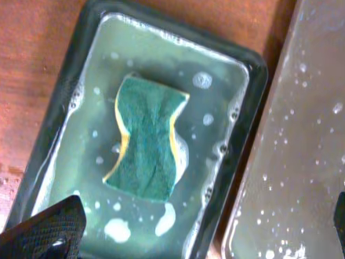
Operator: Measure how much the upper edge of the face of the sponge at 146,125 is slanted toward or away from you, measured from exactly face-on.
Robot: Toward by 3°
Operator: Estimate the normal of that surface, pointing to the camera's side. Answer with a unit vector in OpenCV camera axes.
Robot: x=0.02, y=0.06, z=-1.00
